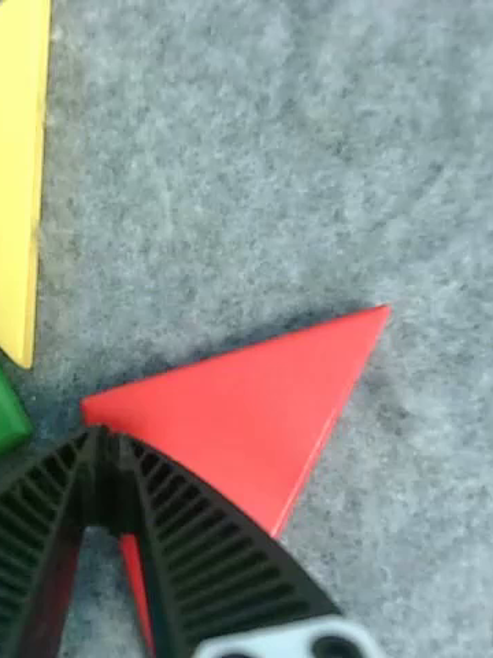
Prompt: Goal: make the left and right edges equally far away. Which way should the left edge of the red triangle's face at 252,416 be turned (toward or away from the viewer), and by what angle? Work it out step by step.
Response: Normal (right, down, forward): [0.04, -0.18, -0.98]
Result: turn it 3° away from the viewer

